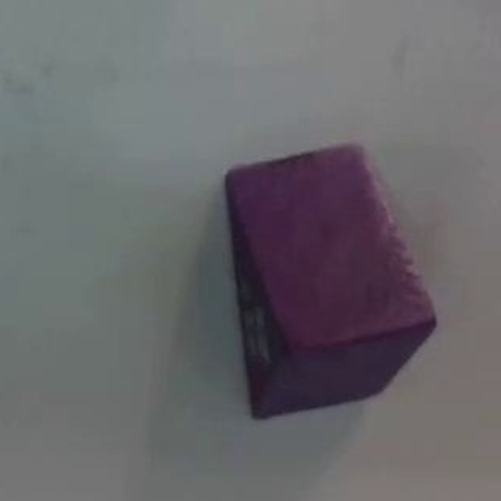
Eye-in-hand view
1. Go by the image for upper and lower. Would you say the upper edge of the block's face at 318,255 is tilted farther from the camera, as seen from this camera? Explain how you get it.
Normal (right, down, forward): (0.16, -0.50, -0.85)
Result: Yes
